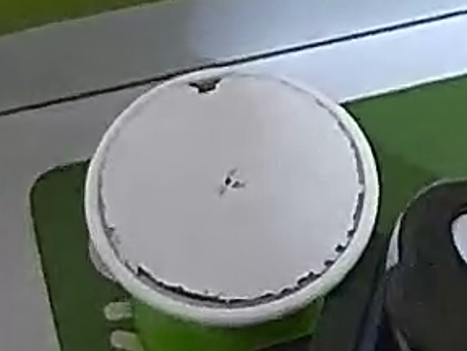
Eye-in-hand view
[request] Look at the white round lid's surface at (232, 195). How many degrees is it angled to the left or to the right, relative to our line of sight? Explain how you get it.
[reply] Normal (right, down, forward): (-0.09, -0.46, -0.88)
Result: left by 6°
